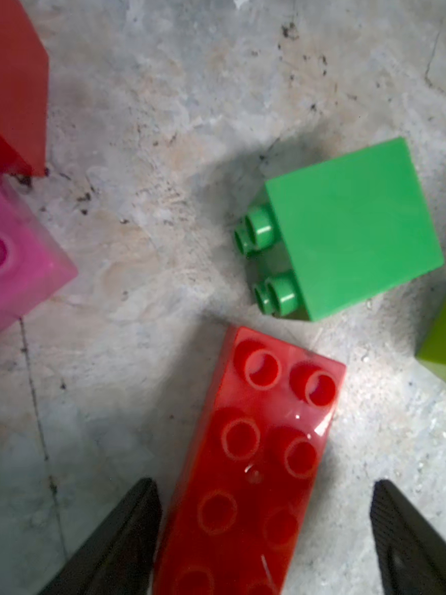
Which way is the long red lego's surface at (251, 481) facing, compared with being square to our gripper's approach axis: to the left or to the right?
to the right
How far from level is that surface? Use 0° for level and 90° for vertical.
2 degrees
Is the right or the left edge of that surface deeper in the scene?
the right edge
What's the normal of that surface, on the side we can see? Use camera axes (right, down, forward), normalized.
x=0.15, y=-0.04, z=-0.99
